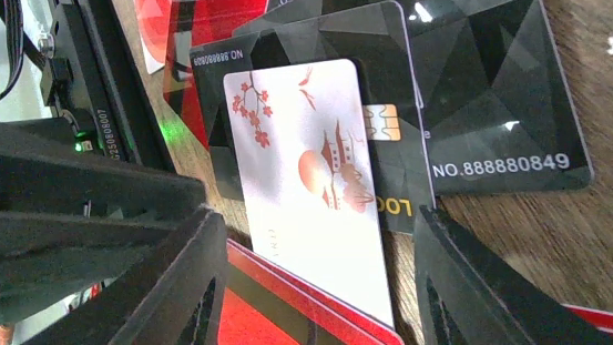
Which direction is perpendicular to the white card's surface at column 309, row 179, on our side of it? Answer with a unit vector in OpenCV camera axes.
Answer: x=-0.71, y=0.25, z=-0.66
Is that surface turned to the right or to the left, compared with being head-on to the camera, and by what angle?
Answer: To the left by 47 degrees
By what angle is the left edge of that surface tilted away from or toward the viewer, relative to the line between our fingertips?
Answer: Away from the viewer by 44 degrees
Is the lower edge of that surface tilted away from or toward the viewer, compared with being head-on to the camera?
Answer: Away from the viewer
